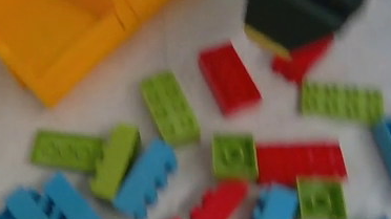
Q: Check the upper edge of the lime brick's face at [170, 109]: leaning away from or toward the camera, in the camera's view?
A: away from the camera
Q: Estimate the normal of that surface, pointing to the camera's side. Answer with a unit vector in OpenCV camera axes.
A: x=0.04, y=-0.45, z=-0.89
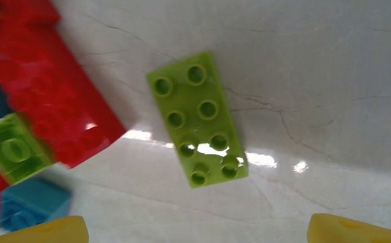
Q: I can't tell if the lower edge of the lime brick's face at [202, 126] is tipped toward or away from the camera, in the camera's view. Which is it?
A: away from the camera
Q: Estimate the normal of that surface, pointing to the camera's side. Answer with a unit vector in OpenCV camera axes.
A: x=-0.15, y=0.29, z=-0.95
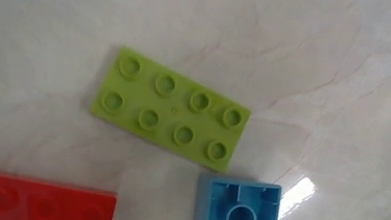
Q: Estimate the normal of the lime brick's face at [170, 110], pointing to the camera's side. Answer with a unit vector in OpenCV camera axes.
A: x=0.17, y=-0.07, z=-0.98
